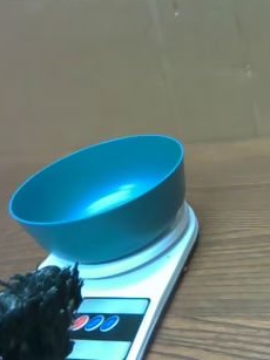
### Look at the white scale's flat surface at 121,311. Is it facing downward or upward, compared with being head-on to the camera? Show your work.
Normal (right, down, forward): [-0.33, -0.79, -0.51]
Result: upward

